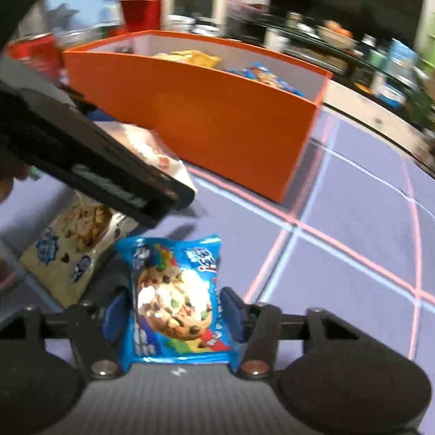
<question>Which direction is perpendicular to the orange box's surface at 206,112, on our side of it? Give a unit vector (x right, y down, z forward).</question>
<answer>(-0.46, 0.63, -0.63)</answer>
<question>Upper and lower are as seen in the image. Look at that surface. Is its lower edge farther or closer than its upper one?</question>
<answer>farther</answer>
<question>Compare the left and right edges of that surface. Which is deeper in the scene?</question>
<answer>left</answer>
